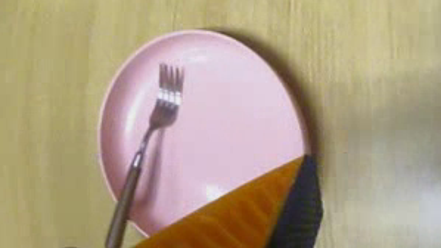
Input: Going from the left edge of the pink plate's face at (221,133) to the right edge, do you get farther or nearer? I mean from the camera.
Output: Nearer
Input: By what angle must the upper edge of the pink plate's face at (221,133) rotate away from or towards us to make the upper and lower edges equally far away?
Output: Turn it away from us by 3 degrees
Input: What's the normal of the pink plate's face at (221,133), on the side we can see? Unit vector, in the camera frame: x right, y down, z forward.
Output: [-0.56, 0.02, -0.83]
